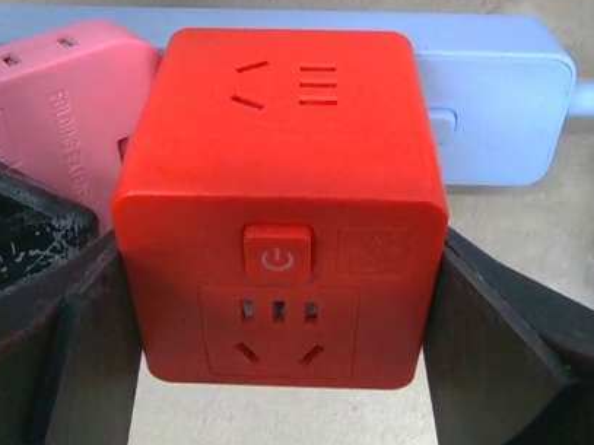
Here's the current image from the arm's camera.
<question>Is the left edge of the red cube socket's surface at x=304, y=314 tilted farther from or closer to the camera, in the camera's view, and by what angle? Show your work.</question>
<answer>Normal (right, down, forward): [-0.02, 0.67, -0.74]
Result: Farther from the camera by 1 degree.</answer>
